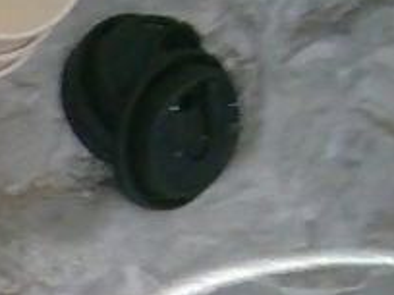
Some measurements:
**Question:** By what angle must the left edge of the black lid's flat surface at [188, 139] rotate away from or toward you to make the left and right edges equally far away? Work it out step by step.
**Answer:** Normal (right, down, forward): [0.69, 0.13, -0.71]
Result: turn it away from me by 44°

